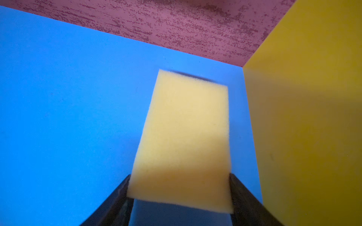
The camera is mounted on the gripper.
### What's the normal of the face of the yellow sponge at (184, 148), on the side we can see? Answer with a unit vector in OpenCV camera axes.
(0.18, -0.45, -0.87)

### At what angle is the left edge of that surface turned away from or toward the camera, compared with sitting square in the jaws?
Toward by 9 deg

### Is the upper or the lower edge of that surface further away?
Upper

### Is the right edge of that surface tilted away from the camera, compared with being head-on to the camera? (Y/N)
Y

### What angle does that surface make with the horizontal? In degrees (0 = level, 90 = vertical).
1 deg

